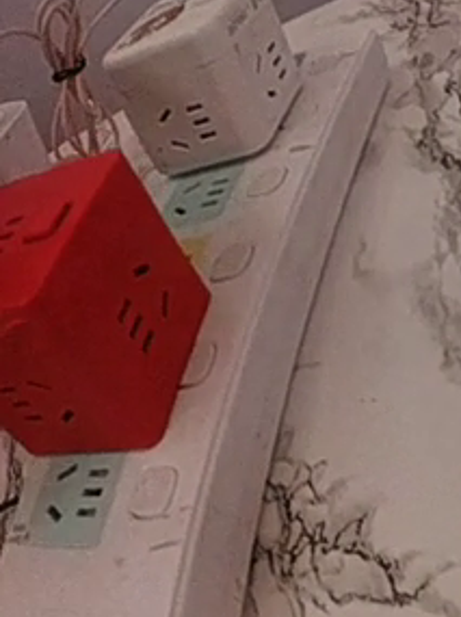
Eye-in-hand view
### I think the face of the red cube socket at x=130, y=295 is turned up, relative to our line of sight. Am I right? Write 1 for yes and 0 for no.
1

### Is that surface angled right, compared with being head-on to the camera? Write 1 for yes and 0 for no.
1

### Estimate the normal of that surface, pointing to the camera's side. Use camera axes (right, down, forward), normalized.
x=0.84, y=-0.11, z=-0.54

